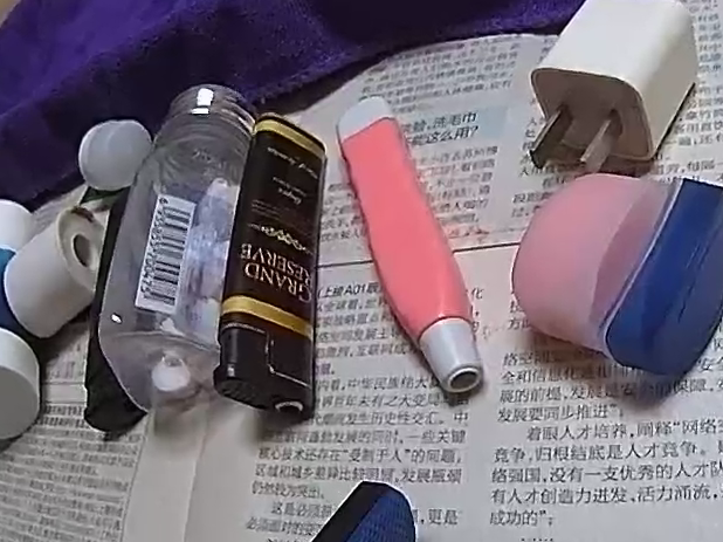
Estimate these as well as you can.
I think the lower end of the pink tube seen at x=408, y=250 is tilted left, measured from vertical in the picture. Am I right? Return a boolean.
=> false
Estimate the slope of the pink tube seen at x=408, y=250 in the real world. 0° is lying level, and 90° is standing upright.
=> 3 deg
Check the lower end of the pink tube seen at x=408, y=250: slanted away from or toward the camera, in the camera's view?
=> toward
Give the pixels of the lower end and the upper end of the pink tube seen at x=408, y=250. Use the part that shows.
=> x=469, y=396 and x=355, y=101
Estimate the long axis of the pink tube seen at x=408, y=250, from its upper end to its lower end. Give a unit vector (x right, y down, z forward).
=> (0.25, 0.72, -0.65)
